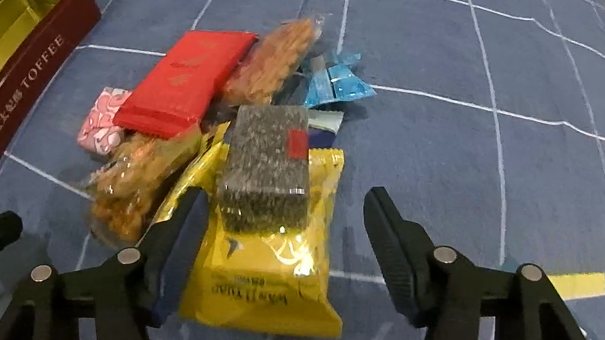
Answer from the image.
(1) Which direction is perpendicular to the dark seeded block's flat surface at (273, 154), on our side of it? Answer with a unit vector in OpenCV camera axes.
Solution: x=0.09, y=-0.63, z=-0.77
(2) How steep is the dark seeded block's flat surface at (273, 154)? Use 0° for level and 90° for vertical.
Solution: 18 degrees
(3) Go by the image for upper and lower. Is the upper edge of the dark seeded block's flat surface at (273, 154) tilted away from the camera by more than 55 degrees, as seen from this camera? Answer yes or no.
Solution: no
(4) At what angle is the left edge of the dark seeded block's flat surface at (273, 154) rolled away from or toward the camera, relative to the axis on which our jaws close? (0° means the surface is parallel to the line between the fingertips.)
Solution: 3 degrees toward
